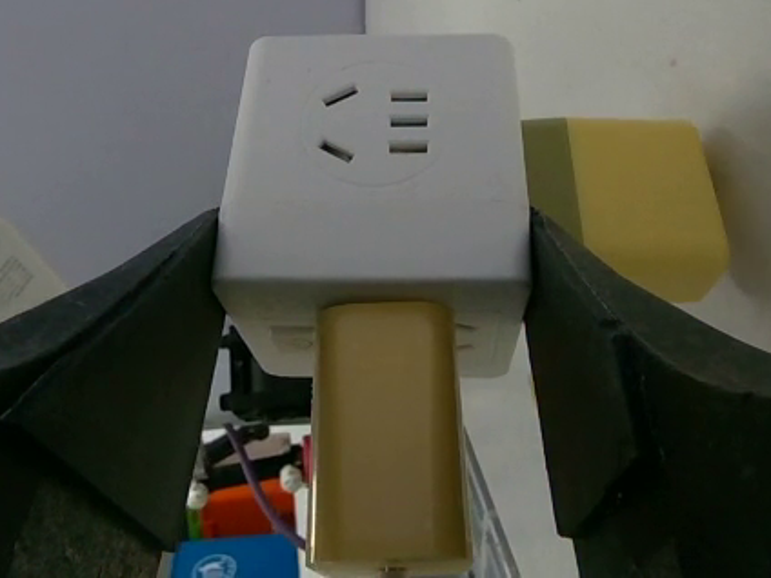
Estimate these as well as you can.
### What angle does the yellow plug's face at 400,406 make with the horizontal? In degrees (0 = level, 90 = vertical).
83 degrees

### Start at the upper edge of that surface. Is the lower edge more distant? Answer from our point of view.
No

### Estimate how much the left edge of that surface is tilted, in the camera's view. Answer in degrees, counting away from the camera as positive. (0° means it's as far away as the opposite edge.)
1

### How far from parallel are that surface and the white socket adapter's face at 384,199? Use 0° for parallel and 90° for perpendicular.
2 degrees

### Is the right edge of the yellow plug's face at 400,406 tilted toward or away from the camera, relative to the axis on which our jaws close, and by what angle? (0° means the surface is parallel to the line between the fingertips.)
Toward by 1 degree

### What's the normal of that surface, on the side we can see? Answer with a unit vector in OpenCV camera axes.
(-0.04, -0.38, -0.93)

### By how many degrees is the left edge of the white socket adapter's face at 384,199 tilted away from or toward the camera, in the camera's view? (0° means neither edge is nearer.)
0 degrees

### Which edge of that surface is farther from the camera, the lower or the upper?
Upper

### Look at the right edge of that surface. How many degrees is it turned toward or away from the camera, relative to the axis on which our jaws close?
Away by 1 degree

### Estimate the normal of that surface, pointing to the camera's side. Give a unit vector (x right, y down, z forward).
(0.00, -0.39, -0.92)

